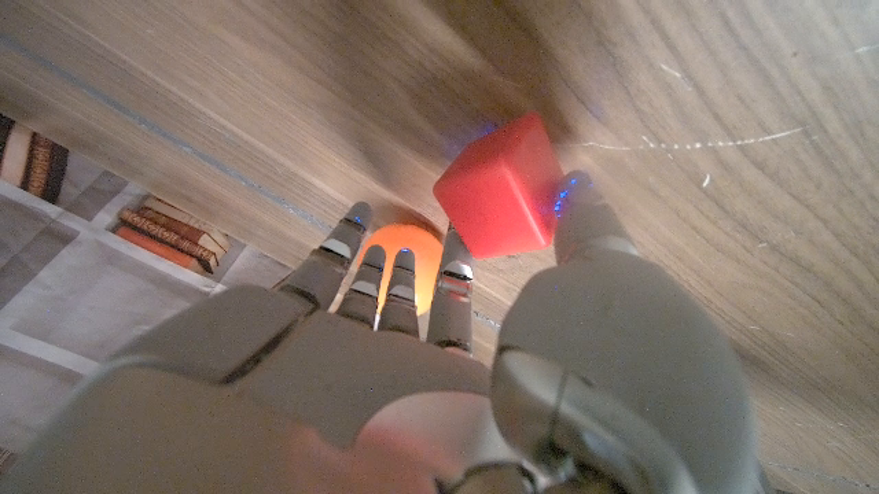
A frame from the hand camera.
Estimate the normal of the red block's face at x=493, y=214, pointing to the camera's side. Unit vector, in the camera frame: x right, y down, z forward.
[-0.50, 0.66, -0.56]

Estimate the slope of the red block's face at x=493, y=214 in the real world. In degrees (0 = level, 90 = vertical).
14 deg

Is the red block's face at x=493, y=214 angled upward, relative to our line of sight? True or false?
false

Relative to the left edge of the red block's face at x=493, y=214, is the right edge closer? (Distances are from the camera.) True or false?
true

